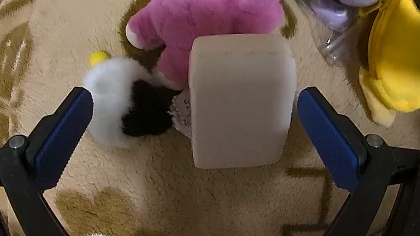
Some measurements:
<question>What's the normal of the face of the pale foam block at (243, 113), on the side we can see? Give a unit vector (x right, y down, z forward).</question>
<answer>(-0.03, 0.53, -0.85)</answer>
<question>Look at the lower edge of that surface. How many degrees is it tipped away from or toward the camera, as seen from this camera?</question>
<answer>Away by 31 degrees</answer>
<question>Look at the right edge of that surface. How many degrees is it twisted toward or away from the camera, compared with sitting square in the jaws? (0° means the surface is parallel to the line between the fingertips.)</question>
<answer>Toward by 6 degrees</answer>
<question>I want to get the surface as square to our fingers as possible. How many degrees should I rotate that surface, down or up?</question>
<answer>Turn it down by 7 degrees</answer>
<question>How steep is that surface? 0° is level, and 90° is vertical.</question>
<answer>31 degrees</answer>
